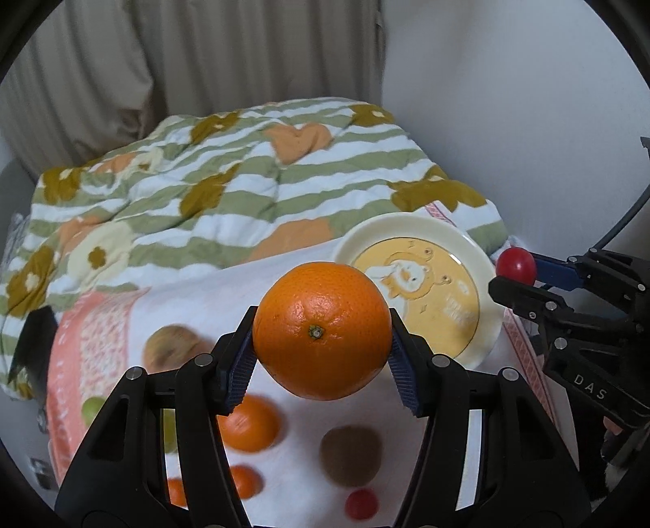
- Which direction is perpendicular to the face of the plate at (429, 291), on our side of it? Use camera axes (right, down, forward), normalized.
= x=-0.02, y=-0.53, z=-0.85
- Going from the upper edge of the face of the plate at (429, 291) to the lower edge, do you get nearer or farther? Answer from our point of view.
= nearer
